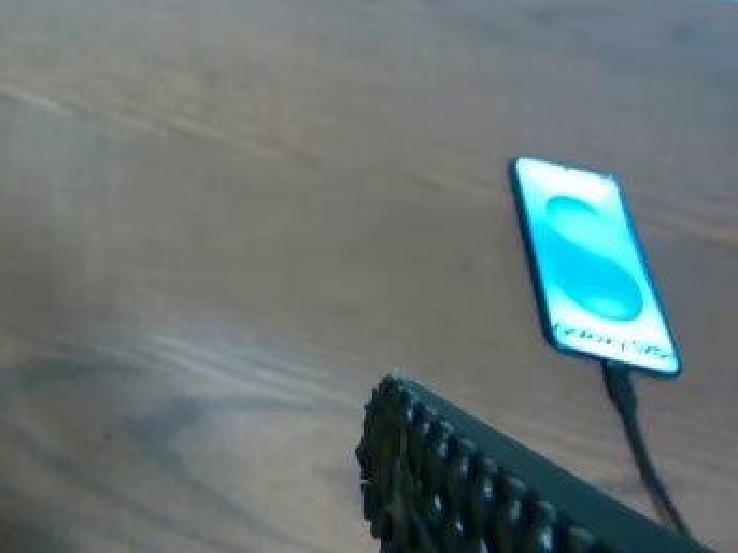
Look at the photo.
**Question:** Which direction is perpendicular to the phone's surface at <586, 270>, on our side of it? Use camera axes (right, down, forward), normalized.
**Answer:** [0.41, -0.52, -0.75]

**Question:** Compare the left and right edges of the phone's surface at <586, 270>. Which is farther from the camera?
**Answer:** The right edge

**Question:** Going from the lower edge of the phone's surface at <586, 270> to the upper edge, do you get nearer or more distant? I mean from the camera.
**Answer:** More distant

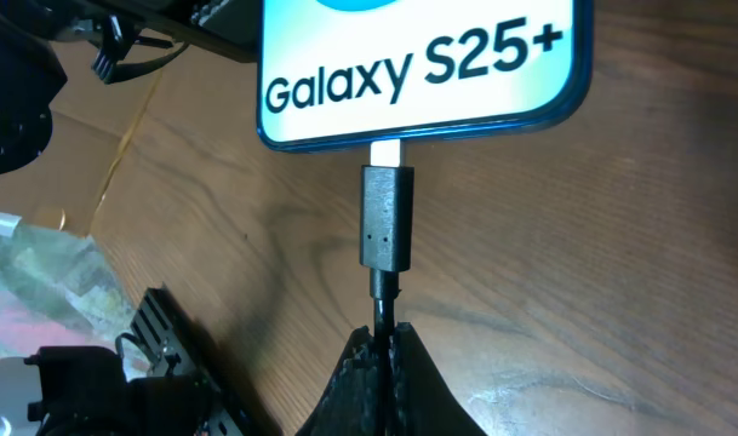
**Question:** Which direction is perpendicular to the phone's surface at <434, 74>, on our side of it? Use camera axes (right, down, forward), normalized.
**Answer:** [-0.47, 0.02, -0.88]

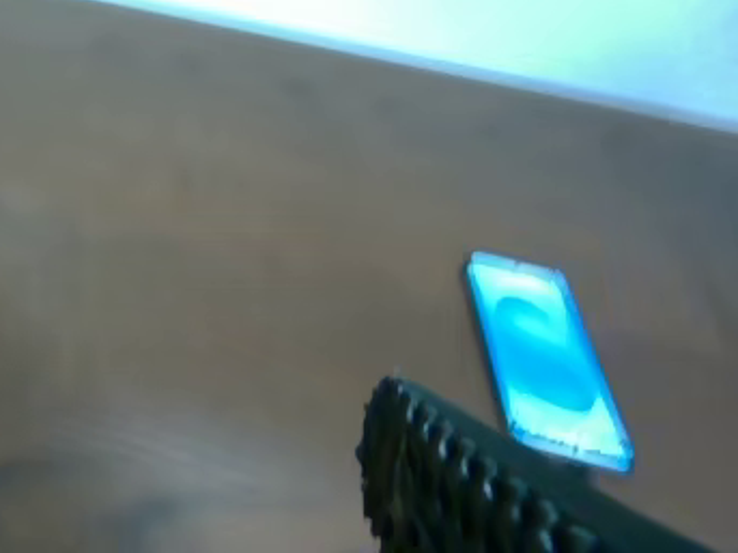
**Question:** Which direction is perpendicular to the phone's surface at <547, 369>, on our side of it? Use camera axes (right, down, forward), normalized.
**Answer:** [0.40, -0.63, -0.67]

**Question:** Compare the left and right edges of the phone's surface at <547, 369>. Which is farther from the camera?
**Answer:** The right edge

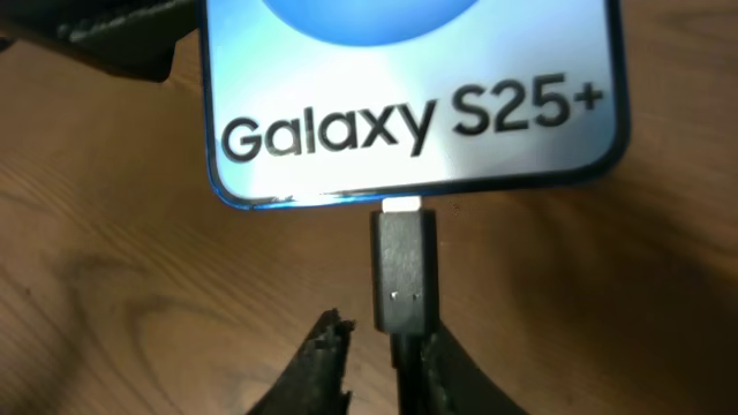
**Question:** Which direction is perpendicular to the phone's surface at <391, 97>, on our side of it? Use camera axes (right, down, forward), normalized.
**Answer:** [-0.10, 0.01, -0.99]

